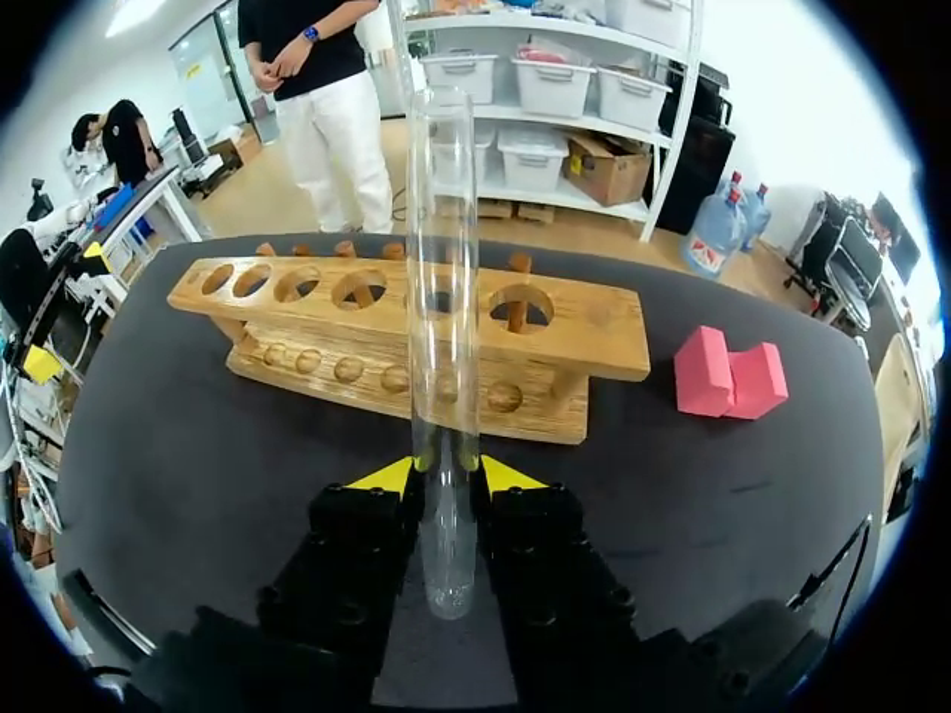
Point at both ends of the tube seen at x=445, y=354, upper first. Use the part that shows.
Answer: x=441, y=88 and x=454, y=618
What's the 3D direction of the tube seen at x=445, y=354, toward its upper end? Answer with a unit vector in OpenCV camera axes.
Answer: (-0.02, -0.99, -0.10)
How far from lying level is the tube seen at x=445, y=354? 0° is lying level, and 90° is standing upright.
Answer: 35 degrees
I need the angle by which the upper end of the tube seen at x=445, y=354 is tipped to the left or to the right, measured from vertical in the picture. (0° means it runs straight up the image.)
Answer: left by 1 degree
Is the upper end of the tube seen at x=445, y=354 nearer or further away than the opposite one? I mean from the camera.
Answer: nearer
